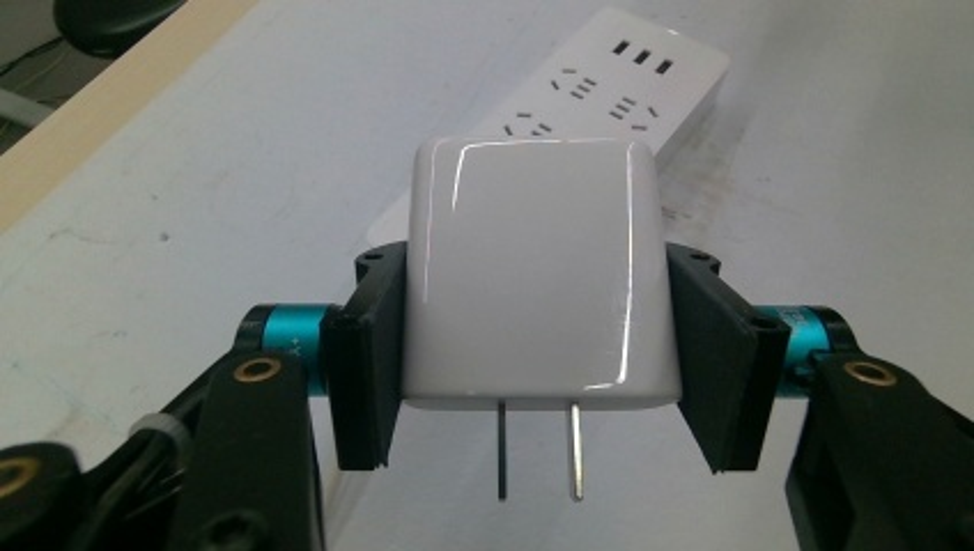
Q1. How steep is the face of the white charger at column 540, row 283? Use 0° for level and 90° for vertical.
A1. 10°

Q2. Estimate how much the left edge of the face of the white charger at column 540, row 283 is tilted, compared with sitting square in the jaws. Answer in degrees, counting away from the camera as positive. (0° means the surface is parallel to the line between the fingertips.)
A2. 4

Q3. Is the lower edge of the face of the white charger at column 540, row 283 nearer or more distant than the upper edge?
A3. nearer

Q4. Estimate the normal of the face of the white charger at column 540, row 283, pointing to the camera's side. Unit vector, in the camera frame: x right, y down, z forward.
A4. (-0.07, -0.31, -0.95)

